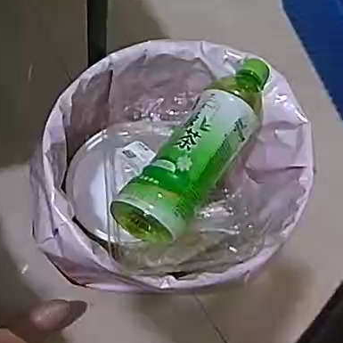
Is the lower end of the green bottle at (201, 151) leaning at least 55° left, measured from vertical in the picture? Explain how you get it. Ends: lower (134, 236); upper (260, 60)
Result: no
